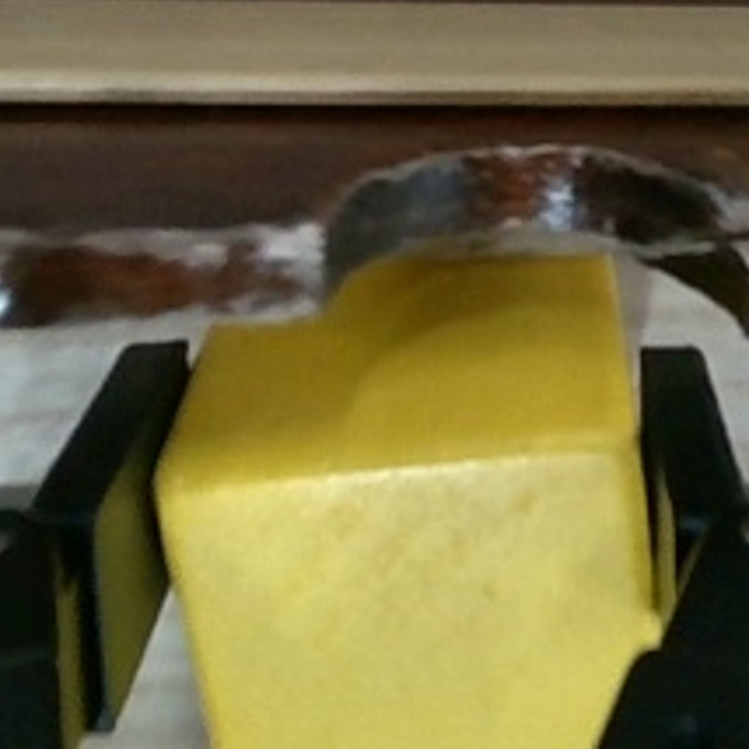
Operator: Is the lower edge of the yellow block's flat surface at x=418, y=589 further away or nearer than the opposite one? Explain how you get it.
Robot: Normal (right, down, forward): [-0.02, 0.53, -0.85]
Result: further away
